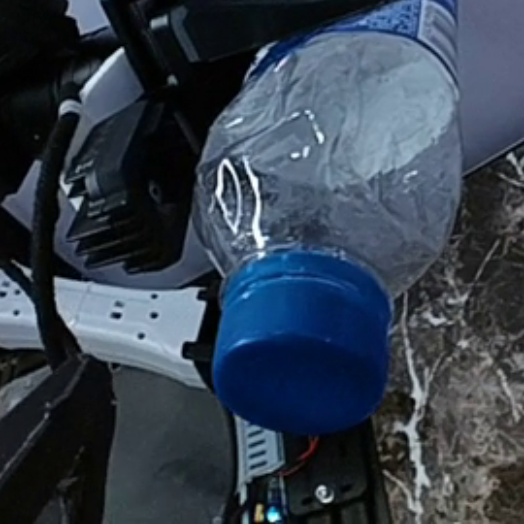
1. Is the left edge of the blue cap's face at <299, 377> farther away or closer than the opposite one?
farther away
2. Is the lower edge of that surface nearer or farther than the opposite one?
farther
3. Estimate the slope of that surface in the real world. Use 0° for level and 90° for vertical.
77°
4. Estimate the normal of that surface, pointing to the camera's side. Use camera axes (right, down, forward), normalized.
(-0.15, 0.62, -0.77)
